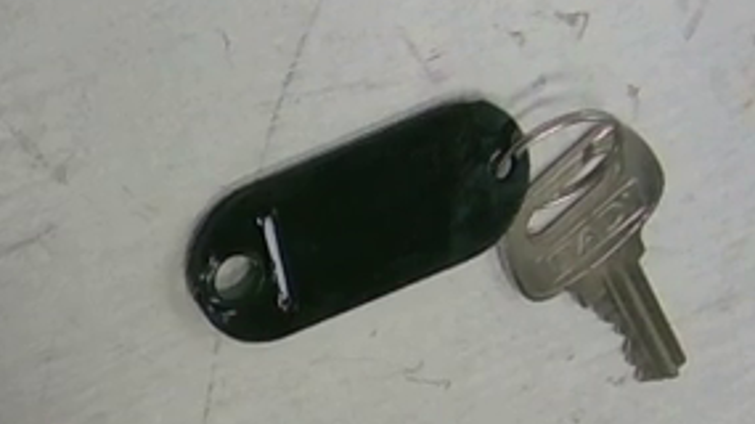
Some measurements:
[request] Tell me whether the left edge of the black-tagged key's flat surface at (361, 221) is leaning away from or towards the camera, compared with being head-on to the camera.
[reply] towards
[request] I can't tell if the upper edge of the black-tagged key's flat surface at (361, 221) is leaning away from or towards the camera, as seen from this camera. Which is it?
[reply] towards
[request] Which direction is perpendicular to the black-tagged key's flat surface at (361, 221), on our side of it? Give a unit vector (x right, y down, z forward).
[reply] x=0.49, y=0.24, z=-0.84
